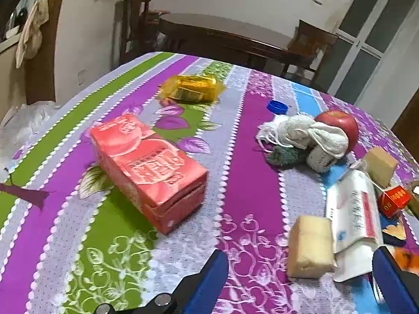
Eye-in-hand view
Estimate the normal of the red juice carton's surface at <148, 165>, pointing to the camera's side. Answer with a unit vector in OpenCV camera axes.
x=0.12, y=-0.79, z=-0.60
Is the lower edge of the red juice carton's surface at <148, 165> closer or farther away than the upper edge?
Closer.
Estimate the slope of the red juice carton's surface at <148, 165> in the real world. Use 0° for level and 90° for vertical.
2°.
